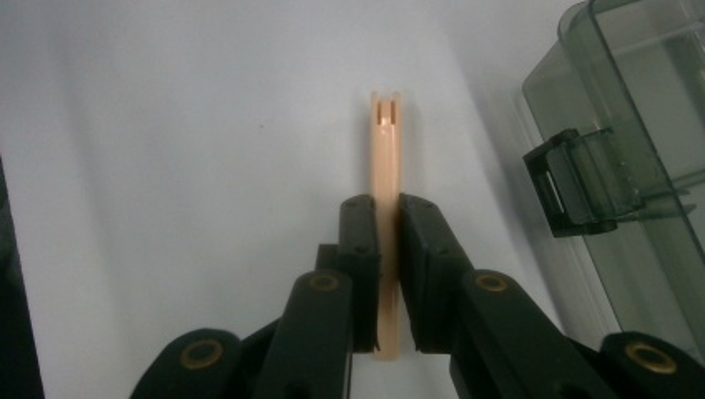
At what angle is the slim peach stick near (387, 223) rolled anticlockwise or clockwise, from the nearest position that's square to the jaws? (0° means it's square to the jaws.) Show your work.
Ends: upper (384, 93); lower (390, 360)
Axis, lower to upper (right, down, forward): [-0.01, -1.00, 0.08]
Fingers: [-0.01, -0.31, 0.95]
Result: 1° anticlockwise
